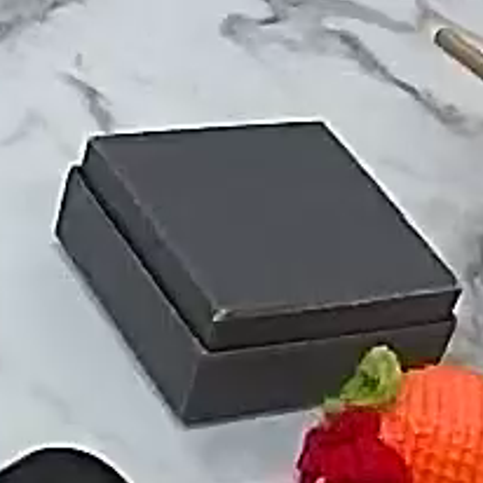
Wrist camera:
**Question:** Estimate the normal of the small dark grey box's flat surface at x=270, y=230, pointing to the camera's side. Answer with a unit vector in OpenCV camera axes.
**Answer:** [0.27, -0.78, -0.56]

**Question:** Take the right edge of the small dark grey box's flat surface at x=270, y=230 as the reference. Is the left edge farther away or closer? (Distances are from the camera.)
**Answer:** Closer.

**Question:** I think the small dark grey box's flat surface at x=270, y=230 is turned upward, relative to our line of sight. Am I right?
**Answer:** Yes.

